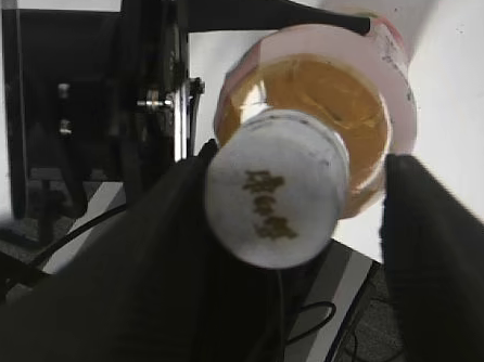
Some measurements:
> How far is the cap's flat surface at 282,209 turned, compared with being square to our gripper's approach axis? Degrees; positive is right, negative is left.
-7
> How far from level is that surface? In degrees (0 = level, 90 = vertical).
8 degrees.
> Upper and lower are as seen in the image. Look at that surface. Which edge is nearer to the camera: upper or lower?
Upper.
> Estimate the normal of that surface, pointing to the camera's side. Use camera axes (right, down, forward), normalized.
(-0.20, 0.33, -0.92)
